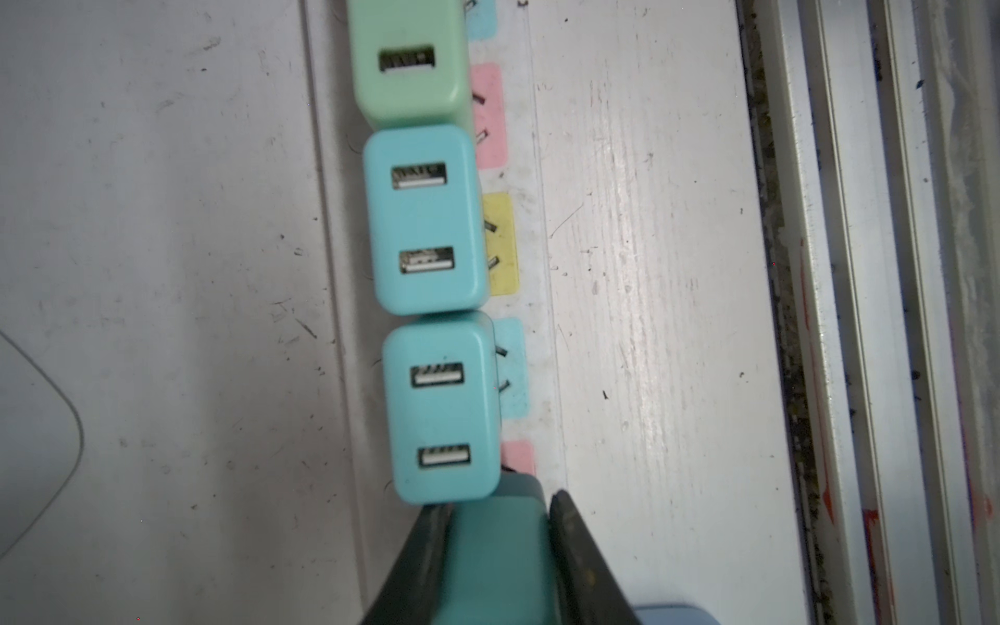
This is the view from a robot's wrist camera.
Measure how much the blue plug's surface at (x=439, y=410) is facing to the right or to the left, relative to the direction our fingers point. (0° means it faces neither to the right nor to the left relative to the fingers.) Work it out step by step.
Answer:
Normal (right, down, forward): [0.04, 0.05, -1.00]
Fingers: [-0.02, -0.47, 0.88]
Result: 1° to the right
